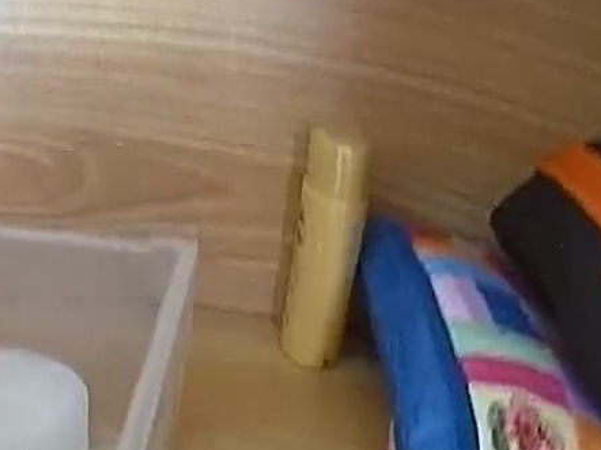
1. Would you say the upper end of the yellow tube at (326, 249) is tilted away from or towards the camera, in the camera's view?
towards
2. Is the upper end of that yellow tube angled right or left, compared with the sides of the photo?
right
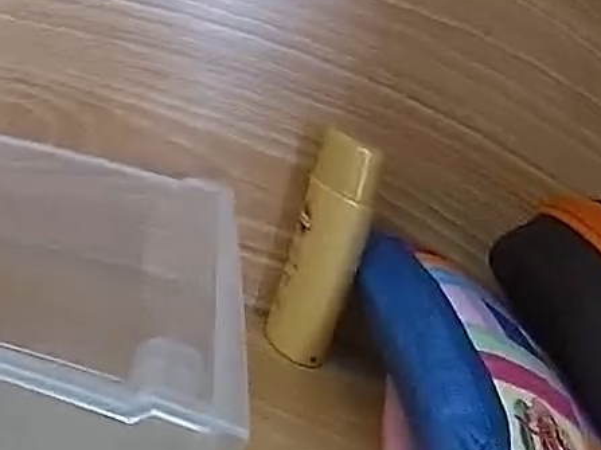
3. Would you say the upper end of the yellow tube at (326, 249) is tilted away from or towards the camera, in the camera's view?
towards
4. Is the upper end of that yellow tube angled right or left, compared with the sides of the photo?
right
